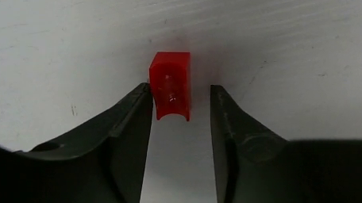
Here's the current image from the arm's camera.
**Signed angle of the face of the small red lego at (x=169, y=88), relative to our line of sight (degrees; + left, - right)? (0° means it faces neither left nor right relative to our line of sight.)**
8

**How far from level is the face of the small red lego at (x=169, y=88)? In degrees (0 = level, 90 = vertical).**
3 degrees

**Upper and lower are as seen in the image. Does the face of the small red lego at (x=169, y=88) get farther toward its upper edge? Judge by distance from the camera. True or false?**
False

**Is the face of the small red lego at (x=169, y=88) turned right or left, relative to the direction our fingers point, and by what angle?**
Left by 3 degrees

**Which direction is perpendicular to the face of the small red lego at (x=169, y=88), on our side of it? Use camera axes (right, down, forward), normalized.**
(-0.09, 0.54, -0.84)

